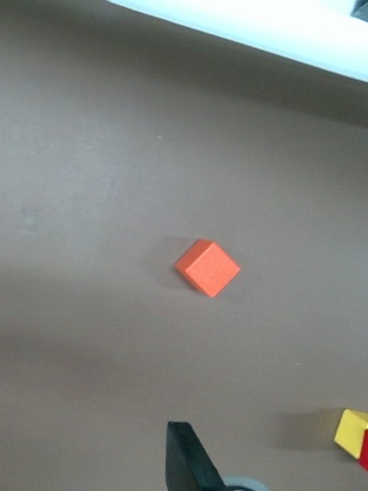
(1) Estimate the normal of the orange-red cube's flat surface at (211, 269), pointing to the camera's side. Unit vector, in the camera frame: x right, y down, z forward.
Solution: x=0.30, y=0.10, z=-0.95
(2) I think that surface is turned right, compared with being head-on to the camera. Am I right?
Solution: yep
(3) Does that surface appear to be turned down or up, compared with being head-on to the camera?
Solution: down
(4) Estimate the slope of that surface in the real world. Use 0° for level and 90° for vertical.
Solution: 1 deg
